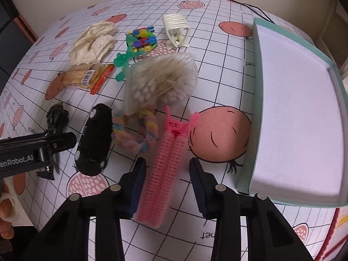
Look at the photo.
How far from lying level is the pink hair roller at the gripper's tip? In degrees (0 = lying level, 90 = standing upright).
2°
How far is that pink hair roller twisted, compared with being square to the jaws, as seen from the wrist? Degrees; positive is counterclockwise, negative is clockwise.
-20
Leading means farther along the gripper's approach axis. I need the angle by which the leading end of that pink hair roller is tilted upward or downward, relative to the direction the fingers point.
Upward by 58°
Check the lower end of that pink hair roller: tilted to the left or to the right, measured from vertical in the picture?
To the left
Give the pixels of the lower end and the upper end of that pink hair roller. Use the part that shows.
(x=147, y=225) and (x=183, y=108)
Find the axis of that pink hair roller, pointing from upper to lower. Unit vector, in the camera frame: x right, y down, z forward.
[-0.28, 0.92, -0.27]
